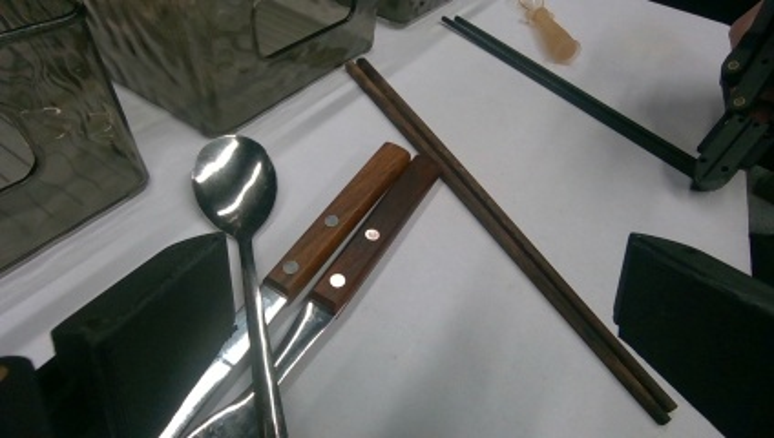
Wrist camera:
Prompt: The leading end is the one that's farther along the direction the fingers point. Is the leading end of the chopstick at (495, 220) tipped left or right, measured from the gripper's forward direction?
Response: left

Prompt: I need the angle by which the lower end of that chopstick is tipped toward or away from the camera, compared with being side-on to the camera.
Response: 28 degrees toward the camera

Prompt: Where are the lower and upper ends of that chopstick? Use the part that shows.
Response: (670, 419) and (351, 58)

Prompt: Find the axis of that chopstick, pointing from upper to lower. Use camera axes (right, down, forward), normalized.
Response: x=0.49, y=0.71, z=-0.51

